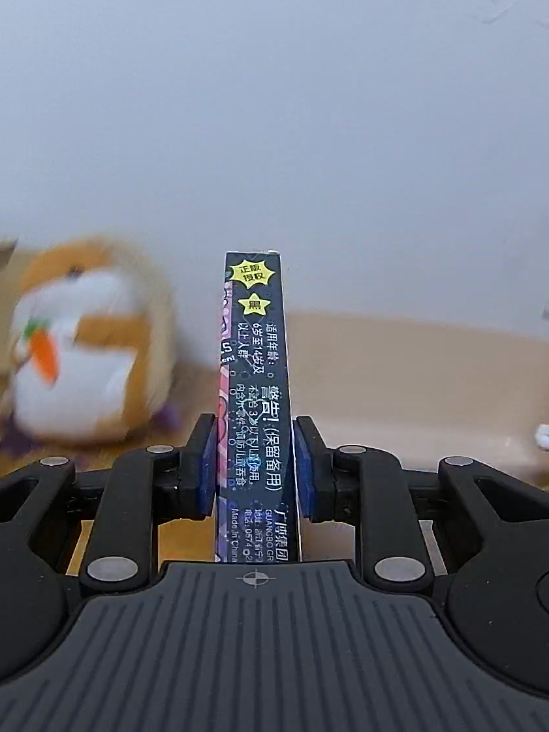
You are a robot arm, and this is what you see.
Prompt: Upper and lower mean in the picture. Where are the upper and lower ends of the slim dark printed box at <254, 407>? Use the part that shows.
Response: <249, 251> and <259, 563>

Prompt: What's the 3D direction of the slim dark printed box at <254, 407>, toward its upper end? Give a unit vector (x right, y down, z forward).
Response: x=-0.05, y=-0.79, z=0.61

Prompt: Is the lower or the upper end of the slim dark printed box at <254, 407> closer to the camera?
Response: Lower

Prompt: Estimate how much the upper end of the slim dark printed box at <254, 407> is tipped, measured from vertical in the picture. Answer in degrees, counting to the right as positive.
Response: -2

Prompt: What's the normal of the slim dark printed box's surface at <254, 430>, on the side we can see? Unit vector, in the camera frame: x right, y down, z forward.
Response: x=0.07, y=-0.61, z=-0.79

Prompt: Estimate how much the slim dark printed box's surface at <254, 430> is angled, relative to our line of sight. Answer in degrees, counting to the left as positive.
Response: -3

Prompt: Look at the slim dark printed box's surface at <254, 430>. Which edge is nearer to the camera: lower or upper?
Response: Lower

